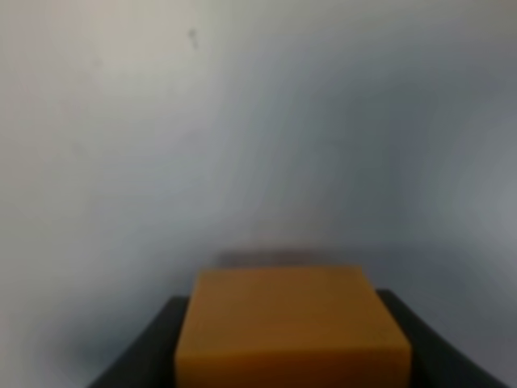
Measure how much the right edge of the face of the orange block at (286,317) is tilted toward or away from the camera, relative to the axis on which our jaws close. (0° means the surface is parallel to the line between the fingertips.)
1° toward
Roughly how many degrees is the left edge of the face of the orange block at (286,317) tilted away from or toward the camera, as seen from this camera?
2° toward
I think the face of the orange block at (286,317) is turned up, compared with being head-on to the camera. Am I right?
Yes
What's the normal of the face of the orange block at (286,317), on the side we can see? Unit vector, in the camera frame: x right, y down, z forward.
x=0.00, y=-0.95, z=-0.32
